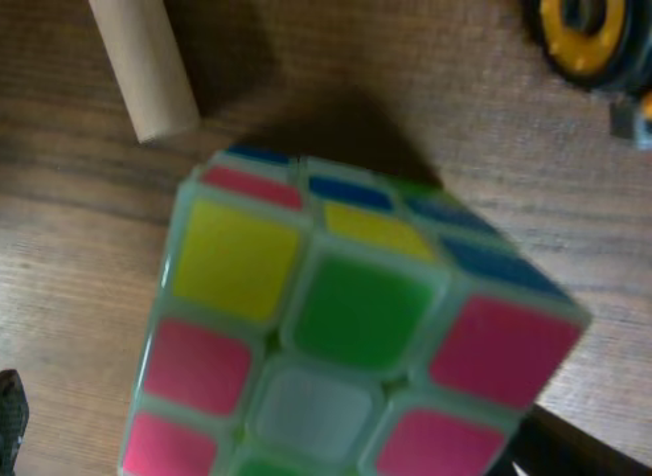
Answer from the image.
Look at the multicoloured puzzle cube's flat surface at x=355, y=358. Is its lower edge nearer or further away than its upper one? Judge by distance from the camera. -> further away
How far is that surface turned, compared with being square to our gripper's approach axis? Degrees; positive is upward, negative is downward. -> 4
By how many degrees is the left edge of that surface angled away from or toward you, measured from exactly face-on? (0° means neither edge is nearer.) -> 7 degrees toward me
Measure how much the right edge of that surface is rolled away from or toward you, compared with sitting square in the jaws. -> 9 degrees toward me
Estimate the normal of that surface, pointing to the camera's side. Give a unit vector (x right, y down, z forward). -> [0.06, 0.34, -0.94]
